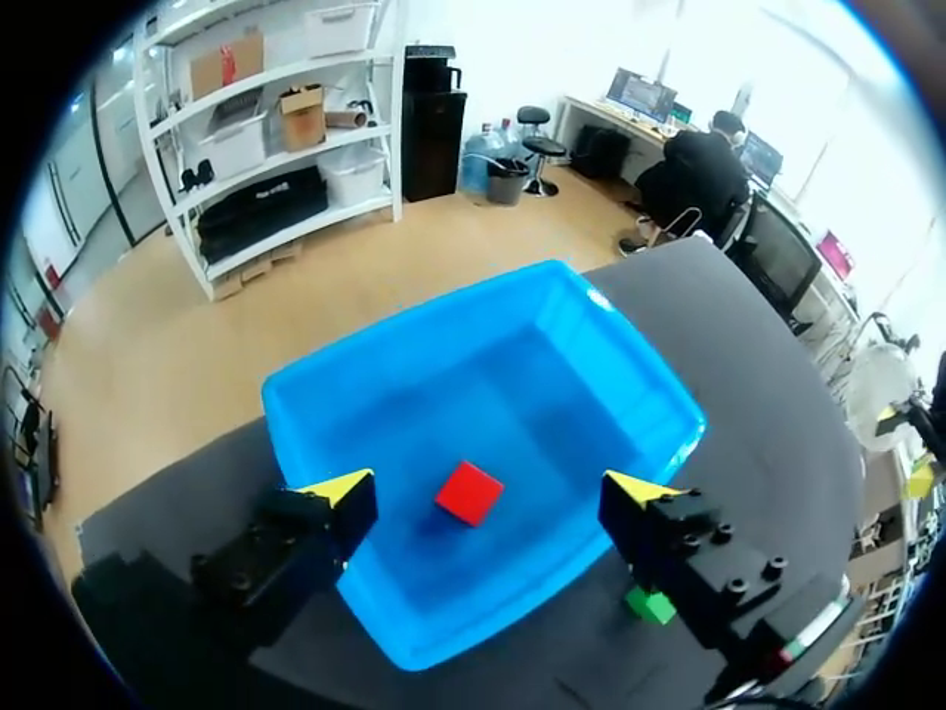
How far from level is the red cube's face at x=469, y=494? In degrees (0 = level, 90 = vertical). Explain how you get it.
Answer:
Normal (right, down, forward): [0.15, -0.52, -0.84]
Up: [0.11, -0.56, -0.82]
Result: 3 deg
